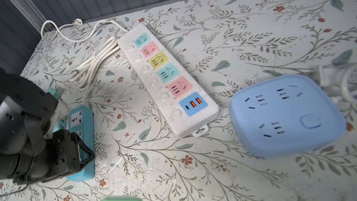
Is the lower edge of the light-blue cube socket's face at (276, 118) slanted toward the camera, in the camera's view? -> yes
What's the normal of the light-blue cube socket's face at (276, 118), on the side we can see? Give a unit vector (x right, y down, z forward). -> x=-0.14, y=-0.53, z=-0.83
